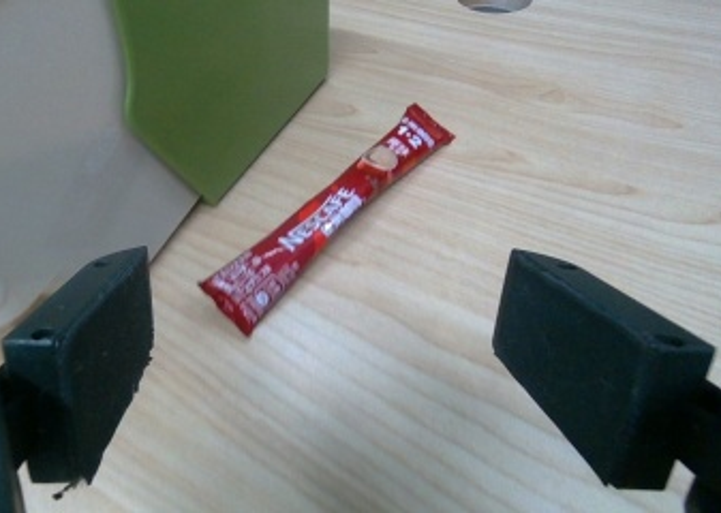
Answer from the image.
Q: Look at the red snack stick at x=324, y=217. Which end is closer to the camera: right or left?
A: Left.
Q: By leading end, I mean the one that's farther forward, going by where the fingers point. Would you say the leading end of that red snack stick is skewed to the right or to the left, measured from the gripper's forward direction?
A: Right.
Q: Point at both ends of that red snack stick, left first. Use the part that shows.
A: x=221, y=310 and x=435, y=116
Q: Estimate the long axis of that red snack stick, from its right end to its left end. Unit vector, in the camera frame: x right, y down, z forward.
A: x=-0.60, y=0.62, z=-0.51
